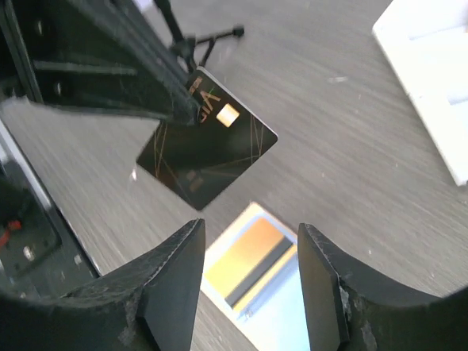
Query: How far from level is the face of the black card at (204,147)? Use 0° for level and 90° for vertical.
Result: 58°
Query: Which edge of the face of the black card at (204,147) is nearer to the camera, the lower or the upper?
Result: upper
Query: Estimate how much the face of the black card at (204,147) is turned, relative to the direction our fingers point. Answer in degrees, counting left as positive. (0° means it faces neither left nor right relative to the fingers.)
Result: 14
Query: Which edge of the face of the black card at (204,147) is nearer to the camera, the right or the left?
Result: right
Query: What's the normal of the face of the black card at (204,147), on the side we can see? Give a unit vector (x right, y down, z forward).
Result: x=-0.28, y=0.44, z=-0.85
